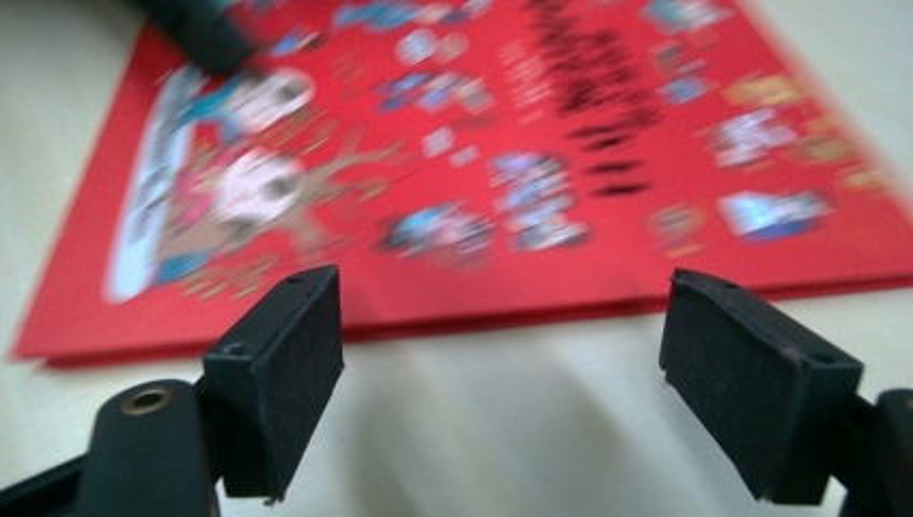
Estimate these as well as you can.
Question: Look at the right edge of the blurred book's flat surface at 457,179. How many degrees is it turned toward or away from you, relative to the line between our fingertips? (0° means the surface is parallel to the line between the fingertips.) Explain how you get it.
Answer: Normal (right, down, forward): x=0.04, y=-0.50, z=-0.86
Line between the fingertips: x=1.00, y=0.01, z=0.01
Result: 2° away from me

